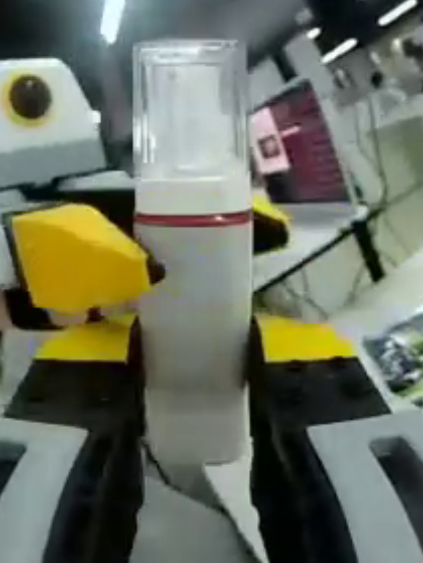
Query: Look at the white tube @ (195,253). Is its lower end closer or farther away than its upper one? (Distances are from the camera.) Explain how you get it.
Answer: Ends: lower (201,463); upper (190,41)
Axis, upper to lower (right, down, forward): (0.02, 0.95, 0.30)
Result: Farther away.
